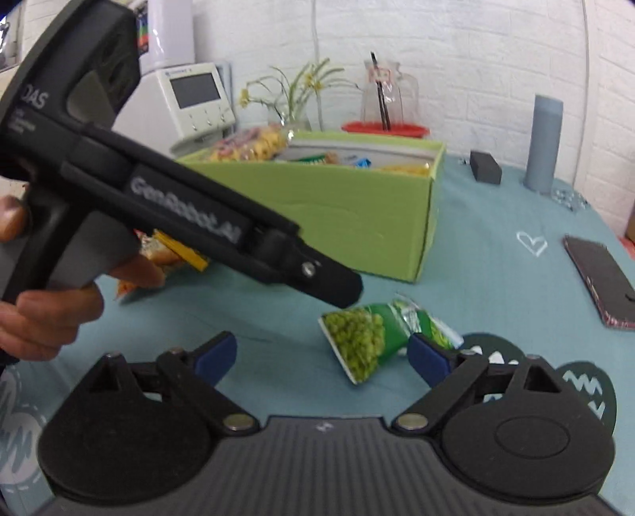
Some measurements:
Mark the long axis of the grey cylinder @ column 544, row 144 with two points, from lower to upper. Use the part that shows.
column 536, row 191 and column 549, row 97

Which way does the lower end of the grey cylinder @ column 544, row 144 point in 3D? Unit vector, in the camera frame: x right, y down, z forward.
(0.05, 0.85, 0.53)

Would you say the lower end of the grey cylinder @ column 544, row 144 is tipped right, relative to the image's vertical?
No.

